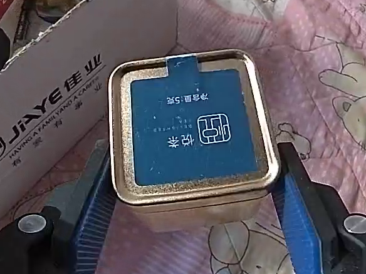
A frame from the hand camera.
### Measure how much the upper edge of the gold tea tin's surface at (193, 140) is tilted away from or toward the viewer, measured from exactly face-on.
Away by 20°

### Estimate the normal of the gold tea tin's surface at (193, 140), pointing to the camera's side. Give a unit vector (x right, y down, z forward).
[-0.06, -0.35, -0.93]

